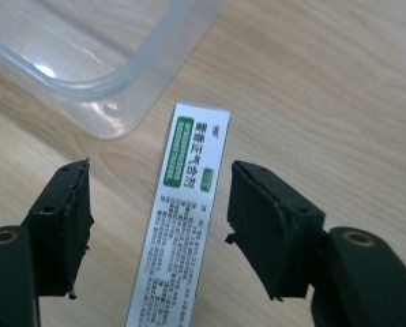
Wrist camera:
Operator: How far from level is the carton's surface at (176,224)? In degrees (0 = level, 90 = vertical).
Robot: 1 degree.
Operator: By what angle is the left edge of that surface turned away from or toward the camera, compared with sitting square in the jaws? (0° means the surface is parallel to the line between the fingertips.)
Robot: 4 degrees away from the camera.
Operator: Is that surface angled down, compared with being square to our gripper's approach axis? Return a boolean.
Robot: False
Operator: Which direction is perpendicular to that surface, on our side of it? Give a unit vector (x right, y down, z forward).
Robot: x=0.16, y=-0.19, z=-0.97
